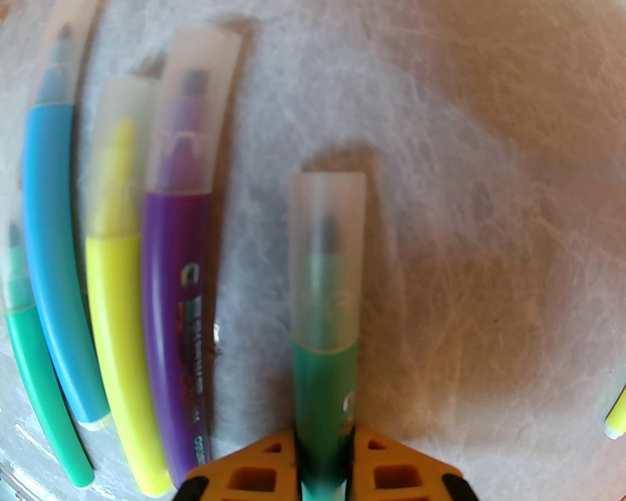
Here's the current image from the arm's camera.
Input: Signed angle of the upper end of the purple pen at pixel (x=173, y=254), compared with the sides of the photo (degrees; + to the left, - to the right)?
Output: -2
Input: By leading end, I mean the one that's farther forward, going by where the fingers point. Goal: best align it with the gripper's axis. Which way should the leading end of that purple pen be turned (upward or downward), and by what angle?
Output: Turn it 75 degrees downward
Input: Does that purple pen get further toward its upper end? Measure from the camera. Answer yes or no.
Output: No
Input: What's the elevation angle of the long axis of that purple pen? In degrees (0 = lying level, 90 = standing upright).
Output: 4 degrees
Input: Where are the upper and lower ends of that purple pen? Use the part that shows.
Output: (x=209, y=25) and (x=192, y=486)
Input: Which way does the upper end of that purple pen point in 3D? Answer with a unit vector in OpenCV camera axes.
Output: [0.12, -0.98, -0.16]
